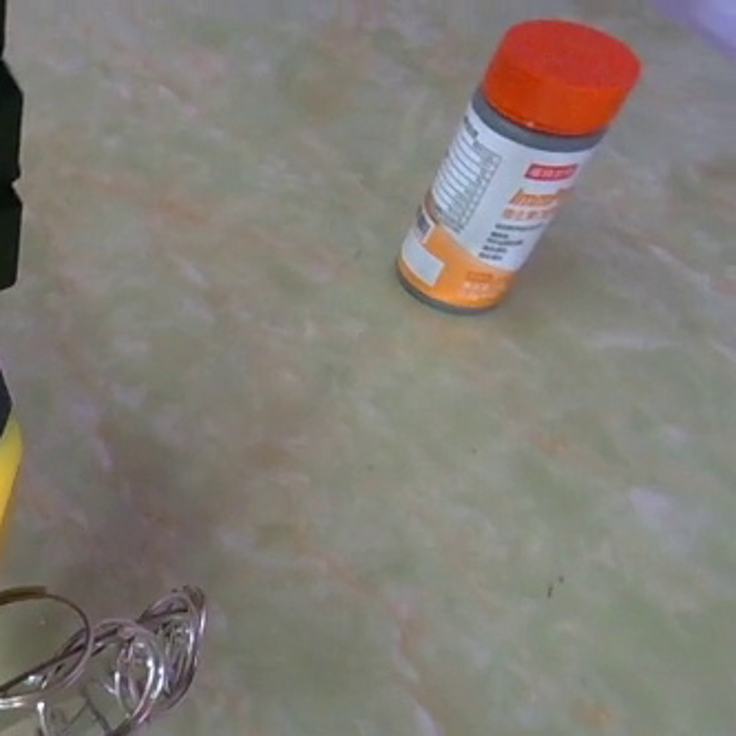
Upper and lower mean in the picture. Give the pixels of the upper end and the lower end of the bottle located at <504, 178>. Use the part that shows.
<586, 26> and <435, 306>
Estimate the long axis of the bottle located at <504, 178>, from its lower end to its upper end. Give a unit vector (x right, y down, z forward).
x=0.32, y=-0.72, z=-0.61
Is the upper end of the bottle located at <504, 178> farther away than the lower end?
no
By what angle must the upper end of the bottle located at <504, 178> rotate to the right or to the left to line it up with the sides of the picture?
turn it to the left by 28°
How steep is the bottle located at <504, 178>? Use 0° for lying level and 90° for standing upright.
88°
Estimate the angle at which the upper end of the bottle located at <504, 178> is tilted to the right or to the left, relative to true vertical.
0°
